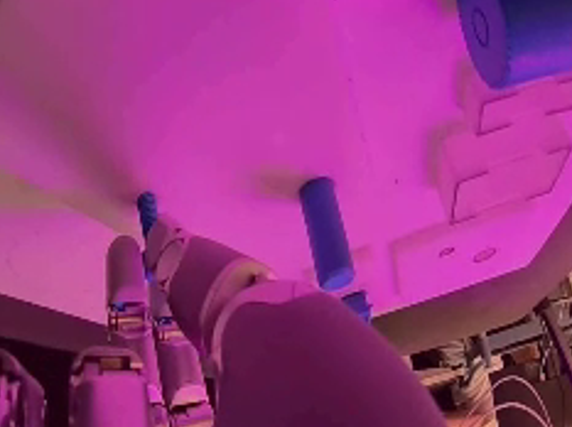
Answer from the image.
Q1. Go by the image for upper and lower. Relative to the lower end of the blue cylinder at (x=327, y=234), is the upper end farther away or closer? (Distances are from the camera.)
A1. farther away

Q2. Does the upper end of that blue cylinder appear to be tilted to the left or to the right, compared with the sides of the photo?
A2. left

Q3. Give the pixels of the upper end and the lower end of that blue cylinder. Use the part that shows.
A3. (x=313, y=179) and (x=340, y=289)

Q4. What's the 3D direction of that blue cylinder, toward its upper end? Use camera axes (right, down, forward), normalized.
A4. [-0.21, -0.81, 0.54]

